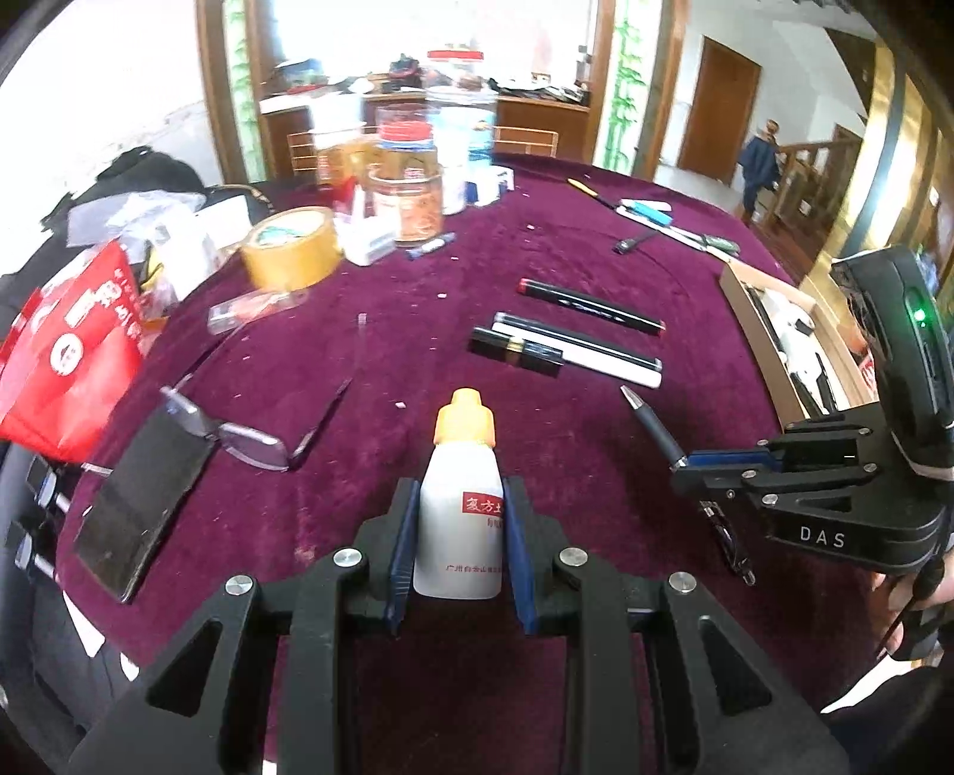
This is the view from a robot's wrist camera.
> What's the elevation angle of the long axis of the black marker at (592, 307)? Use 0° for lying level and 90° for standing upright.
0°.
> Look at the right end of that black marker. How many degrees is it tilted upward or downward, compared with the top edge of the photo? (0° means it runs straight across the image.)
18° downward.
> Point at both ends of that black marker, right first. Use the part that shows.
(664, 332) and (518, 285)
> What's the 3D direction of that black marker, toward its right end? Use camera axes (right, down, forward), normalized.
x=0.94, y=0.30, z=-0.15
